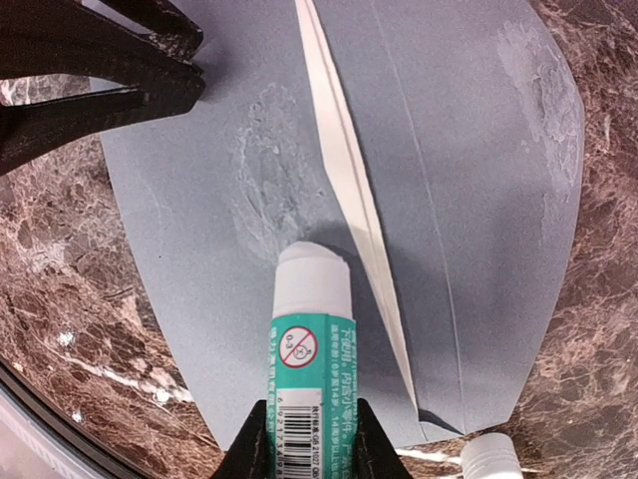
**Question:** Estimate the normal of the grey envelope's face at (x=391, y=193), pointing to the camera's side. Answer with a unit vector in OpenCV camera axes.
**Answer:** (-0.17, 0.24, -0.96)

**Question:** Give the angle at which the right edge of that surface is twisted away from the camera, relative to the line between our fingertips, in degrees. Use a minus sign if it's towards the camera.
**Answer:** -11

